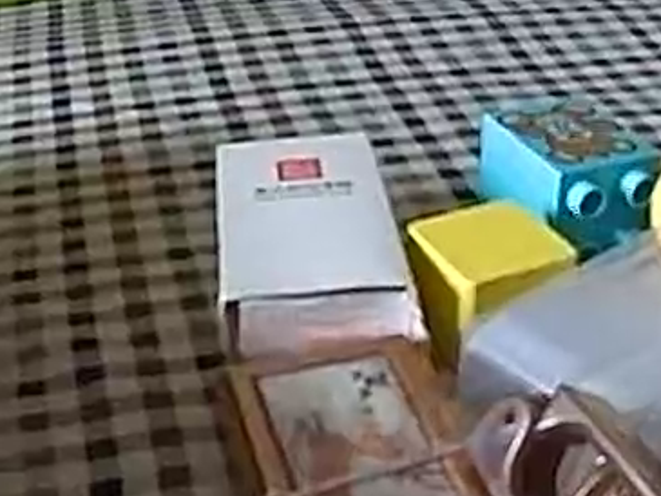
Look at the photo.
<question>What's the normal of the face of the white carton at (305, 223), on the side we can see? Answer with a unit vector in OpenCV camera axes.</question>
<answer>x=-0.01, y=-0.85, z=-0.52</answer>
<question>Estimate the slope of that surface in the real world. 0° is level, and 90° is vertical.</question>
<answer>1°.</answer>
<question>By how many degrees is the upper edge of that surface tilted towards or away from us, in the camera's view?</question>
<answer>Away from us by 60°.</answer>
